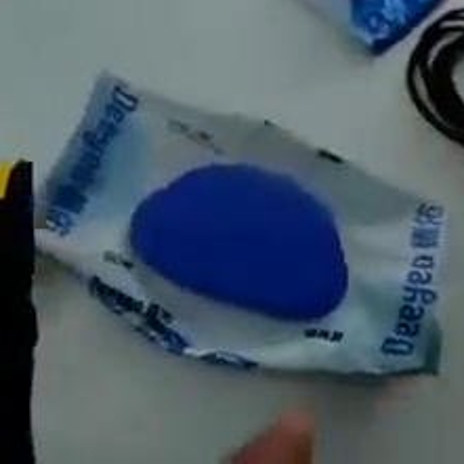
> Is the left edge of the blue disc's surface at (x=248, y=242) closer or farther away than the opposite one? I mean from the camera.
Closer.
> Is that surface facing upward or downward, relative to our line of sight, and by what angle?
Up by 11 deg.
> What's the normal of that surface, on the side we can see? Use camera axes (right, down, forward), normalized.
x=0.11, y=-0.21, z=-0.97
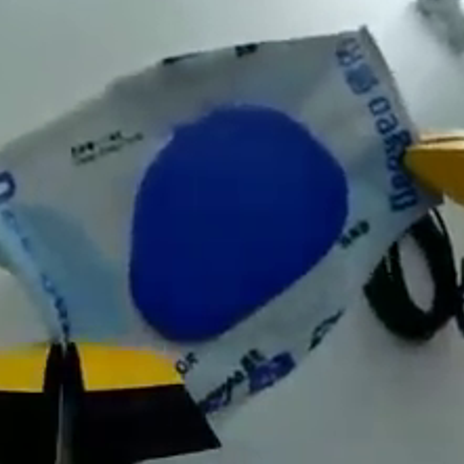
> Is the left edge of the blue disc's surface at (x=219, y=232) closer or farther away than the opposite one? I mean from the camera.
Closer.
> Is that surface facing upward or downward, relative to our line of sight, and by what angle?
Up by 2 deg.
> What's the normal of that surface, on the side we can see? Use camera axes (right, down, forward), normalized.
x=0.62, y=-0.04, z=-0.78
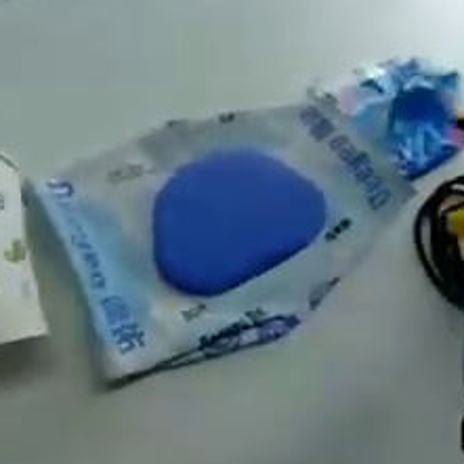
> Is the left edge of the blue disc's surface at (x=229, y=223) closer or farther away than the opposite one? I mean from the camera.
Closer.
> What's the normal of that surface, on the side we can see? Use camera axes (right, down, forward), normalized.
x=0.35, y=-0.39, z=-0.85
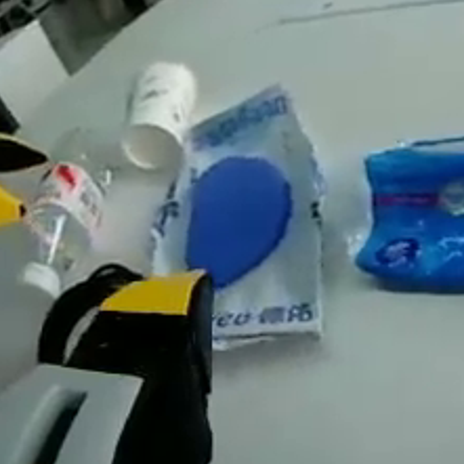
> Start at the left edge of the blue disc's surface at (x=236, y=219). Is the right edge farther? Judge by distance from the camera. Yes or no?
No.
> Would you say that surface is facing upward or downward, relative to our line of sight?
Up.
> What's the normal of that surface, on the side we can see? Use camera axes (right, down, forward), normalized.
x=-0.46, y=-0.58, z=-0.67
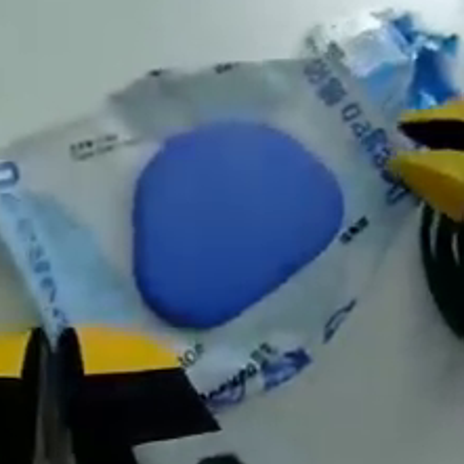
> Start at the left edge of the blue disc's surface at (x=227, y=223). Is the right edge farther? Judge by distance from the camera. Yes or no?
Yes.
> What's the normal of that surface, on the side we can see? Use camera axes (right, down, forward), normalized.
x=0.52, y=-0.26, z=-0.81
